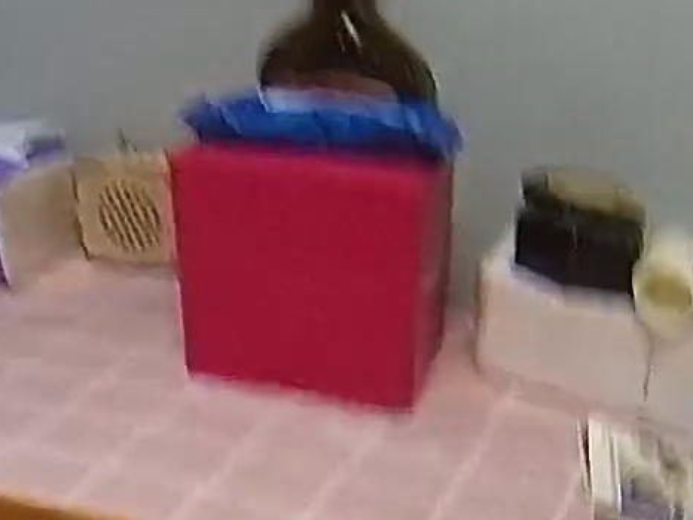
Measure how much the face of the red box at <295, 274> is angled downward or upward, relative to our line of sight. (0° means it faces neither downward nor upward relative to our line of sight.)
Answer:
down by 18 degrees
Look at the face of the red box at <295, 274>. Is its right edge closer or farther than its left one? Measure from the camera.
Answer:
closer
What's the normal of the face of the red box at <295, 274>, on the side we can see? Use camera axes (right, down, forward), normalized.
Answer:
(-0.19, 0.28, -0.94)
